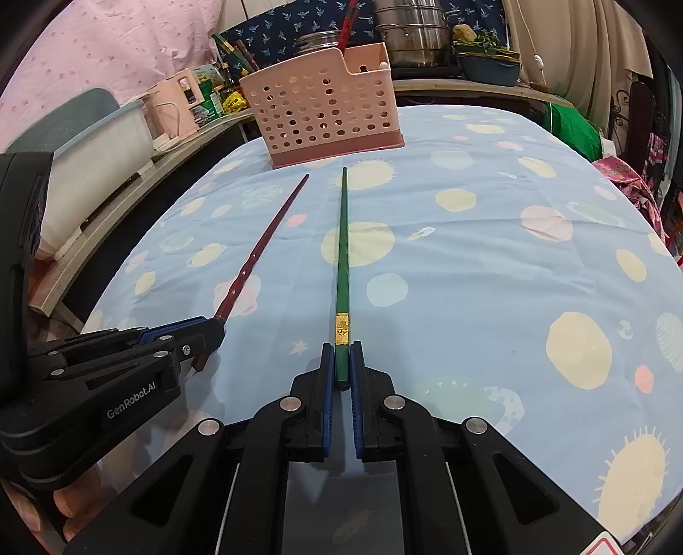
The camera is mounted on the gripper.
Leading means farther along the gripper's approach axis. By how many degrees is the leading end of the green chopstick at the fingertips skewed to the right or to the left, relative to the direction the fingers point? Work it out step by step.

Ends: upper (344, 167); lower (341, 389)
Axis, lower to upper (right, down, forward): [0.02, -0.72, 0.69]
Fingers: [0.00, -0.22, 0.98]
Result: 1 degree to the right.

